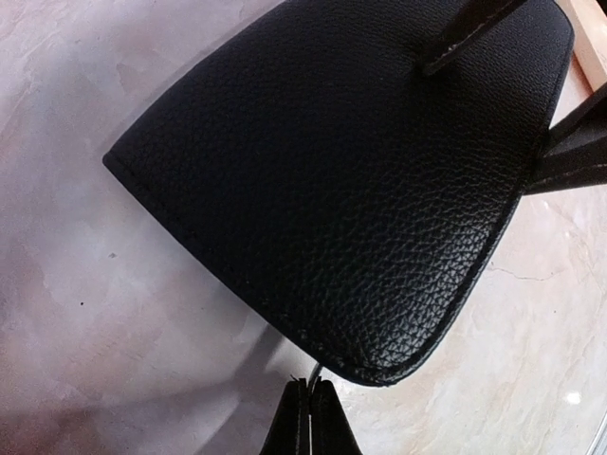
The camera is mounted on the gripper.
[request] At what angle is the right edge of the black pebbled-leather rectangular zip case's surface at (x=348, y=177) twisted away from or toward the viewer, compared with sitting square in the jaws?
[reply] Away by 6 degrees
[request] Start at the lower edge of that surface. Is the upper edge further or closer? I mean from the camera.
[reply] Further
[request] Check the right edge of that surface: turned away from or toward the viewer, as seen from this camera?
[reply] Away
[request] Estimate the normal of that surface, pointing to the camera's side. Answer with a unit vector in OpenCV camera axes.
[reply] [0.08, -0.26, -0.96]
